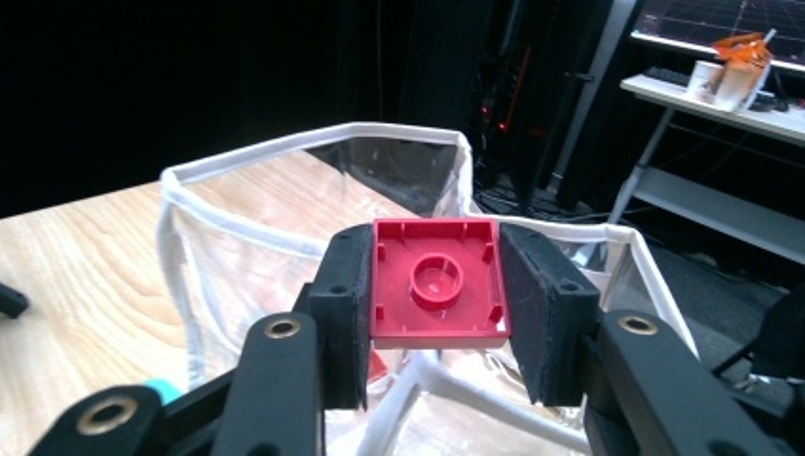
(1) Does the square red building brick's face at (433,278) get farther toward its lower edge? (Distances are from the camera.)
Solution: No
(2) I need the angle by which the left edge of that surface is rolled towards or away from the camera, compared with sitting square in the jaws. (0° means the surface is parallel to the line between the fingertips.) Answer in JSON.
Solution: {"direction": "towards", "degrees": 1}
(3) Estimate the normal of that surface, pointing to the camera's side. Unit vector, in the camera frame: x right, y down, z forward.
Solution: (0.02, -0.52, -0.85)
